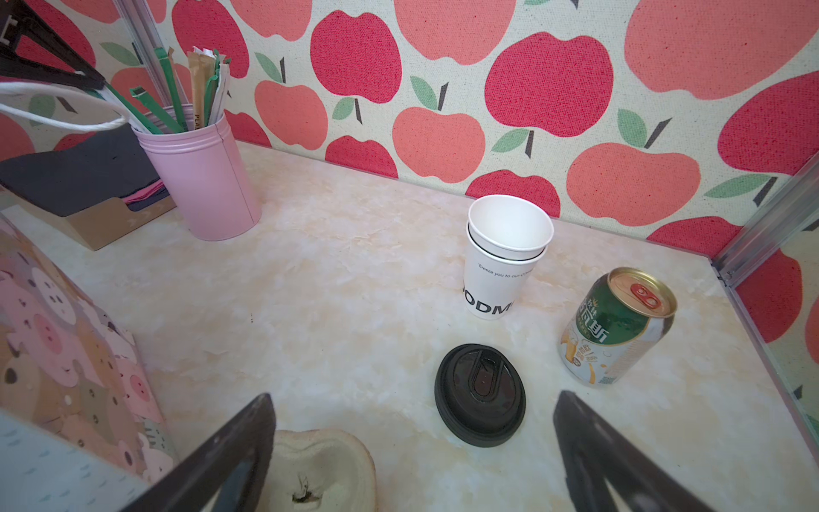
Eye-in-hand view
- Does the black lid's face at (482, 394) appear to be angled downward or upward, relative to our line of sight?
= Up.
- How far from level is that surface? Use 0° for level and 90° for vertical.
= 1 degree.
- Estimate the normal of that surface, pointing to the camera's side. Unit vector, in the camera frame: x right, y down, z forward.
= x=0.04, y=-0.71, z=-0.70
